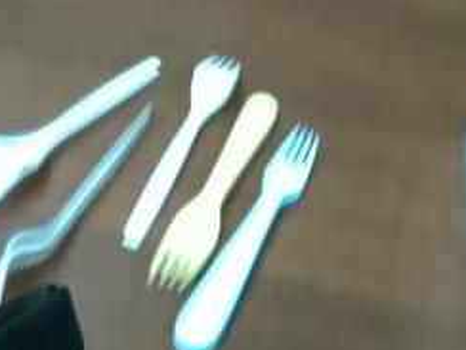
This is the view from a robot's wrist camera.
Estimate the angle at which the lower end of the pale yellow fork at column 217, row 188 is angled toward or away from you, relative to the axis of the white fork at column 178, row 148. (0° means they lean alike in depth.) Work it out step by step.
Ends: lower column 160, row 289; upper column 269, row 95
Axis, upper to lower (right, down, forward): (-0.35, 0.67, -0.65)
Other ends: lower column 125, row 247; upper column 228, row 56
Other axis, upper to lower: (-0.30, 0.73, -0.62)
Result: toward by 3°
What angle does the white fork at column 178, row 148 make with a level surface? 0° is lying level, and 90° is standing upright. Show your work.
Ends: upper column 228, row 56; lower column 125, row 247
Axis, lower to upper (right, down, forward): (0.30, -0.73, 0.62)
Up: (0.15, -0.64, -0.75)
Result: 3°
